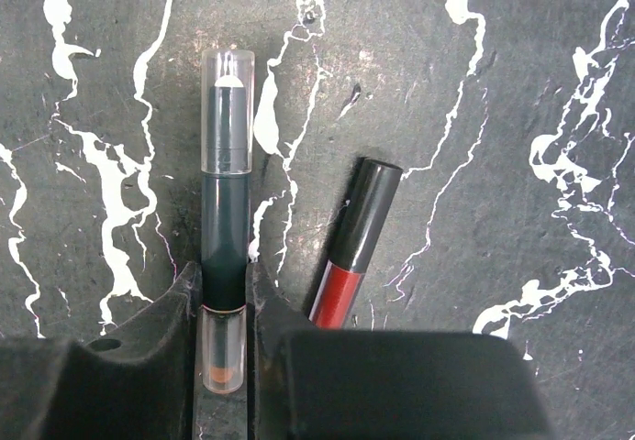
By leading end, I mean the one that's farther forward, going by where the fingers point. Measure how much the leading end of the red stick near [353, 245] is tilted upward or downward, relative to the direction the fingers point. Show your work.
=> Ends: upper [382, 162]; lower [324, 328]
Axis, lower to upper (right, down, forward): (0.28, -0.92, -0.27)
Fingers: (-0.13, -0.76, 0.64)
Result: Upward by 60 degrees.
